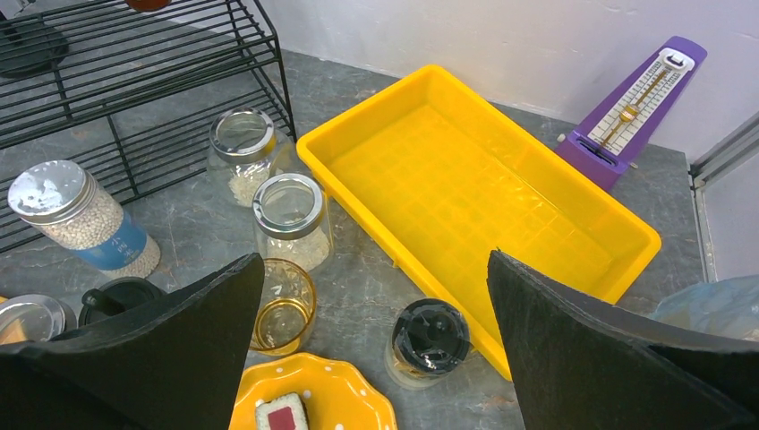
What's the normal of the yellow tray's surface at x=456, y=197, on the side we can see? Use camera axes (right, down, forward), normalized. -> [0.06, -0.49, -0.87]
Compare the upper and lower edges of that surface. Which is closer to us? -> The lower edge.
